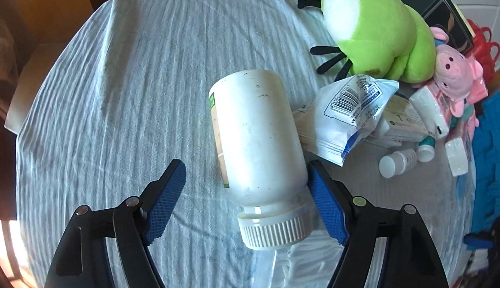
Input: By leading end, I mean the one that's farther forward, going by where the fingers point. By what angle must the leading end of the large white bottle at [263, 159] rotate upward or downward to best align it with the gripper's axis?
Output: Turn it 61° down.
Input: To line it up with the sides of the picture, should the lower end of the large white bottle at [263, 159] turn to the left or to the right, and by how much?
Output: Turn it 14° left.
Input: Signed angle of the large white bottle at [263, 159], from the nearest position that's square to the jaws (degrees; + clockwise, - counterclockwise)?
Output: -16
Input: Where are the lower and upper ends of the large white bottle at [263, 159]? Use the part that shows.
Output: [284, 247] and [240, 71]
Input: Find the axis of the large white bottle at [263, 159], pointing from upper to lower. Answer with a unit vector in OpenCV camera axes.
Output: [0.24, 0.97, -0.05]
